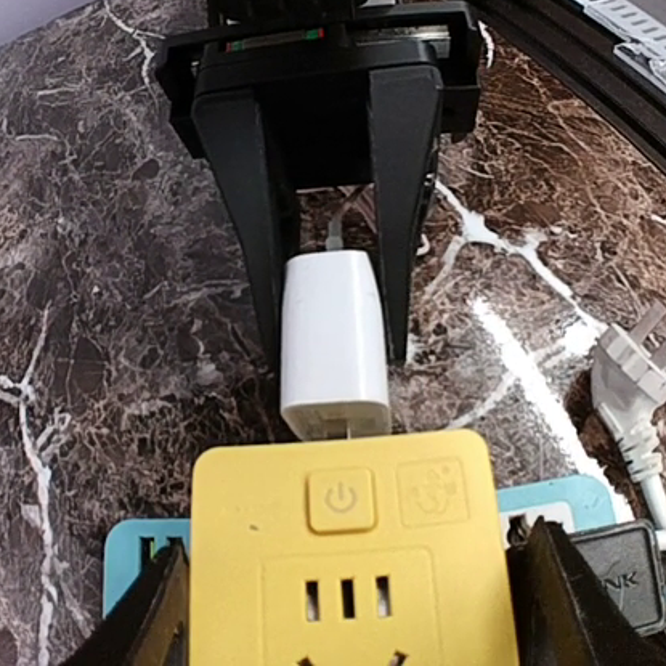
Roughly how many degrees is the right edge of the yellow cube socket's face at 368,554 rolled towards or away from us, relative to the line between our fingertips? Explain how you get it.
Normal (right, down, forward): (-0.06, -0.51, -0.86)
Line between the fingertips: (1.00, -0.02, 0.01)
Result: towards by 4 degrees

